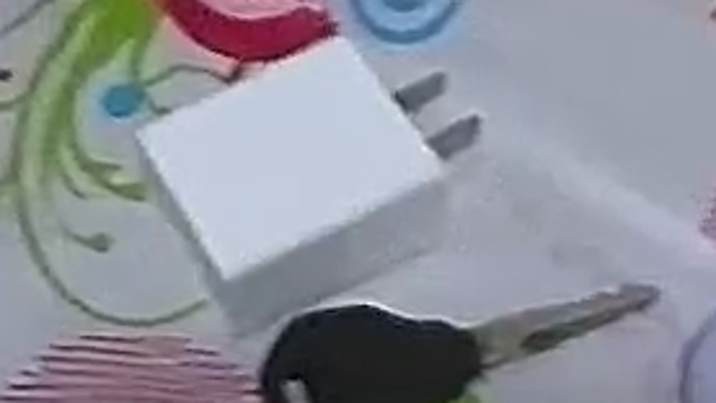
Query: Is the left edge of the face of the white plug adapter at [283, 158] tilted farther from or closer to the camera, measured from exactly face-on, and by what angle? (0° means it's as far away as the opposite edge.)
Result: Farther from the camera by 4 deg
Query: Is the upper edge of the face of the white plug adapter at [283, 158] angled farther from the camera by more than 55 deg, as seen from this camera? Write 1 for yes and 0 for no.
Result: 0
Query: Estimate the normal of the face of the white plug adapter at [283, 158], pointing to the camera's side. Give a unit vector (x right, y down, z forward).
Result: x=-0.02, y=-0.54, z=-0.84
